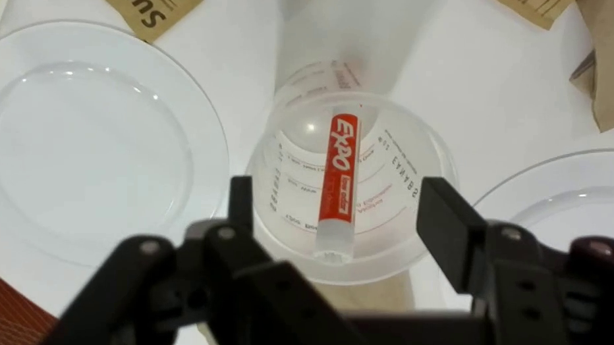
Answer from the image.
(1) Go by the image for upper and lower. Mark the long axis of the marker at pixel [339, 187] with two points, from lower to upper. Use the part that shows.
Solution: [333, 262] and [346, 113]
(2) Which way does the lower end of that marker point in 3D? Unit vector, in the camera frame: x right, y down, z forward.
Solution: [-0.11, 0.86, -0.50]
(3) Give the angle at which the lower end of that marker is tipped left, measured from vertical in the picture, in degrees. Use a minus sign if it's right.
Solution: 5
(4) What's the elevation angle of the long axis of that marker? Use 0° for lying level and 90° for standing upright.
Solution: 58°
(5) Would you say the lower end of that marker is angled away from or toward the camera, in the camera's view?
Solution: toward
